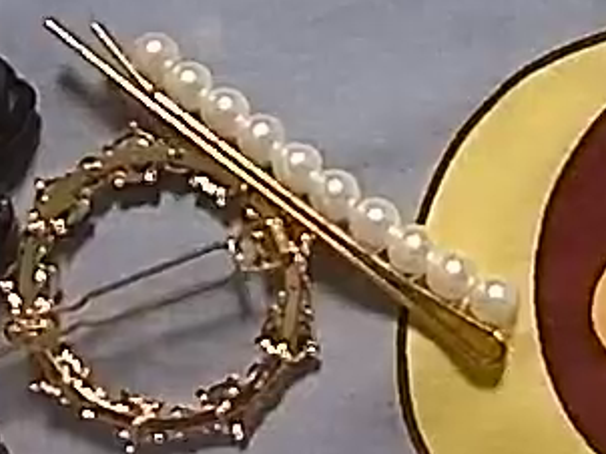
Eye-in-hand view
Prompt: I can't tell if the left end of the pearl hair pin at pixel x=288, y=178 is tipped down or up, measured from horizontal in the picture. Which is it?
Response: up

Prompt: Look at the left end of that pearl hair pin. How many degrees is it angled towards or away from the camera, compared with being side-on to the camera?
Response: away from the camera by 11°

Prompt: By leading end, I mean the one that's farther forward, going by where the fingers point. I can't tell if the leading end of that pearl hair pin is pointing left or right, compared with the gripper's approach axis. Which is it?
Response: left

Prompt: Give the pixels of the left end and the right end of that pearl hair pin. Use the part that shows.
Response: x=59, y=5 and x=523, y=340

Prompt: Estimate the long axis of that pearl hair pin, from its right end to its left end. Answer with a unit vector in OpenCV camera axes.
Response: [-0.79, -0.59, 0.15]

